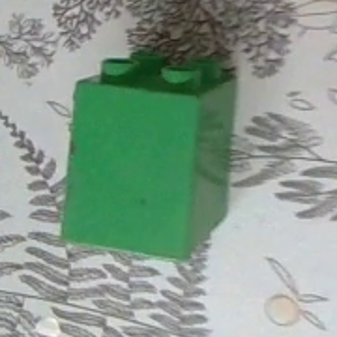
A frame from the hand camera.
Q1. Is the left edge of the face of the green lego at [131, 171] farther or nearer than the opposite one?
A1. farther

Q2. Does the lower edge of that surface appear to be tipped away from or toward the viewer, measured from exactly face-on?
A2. away

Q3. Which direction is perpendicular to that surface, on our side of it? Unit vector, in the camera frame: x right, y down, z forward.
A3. (-0.32, 0.24, -0.91)

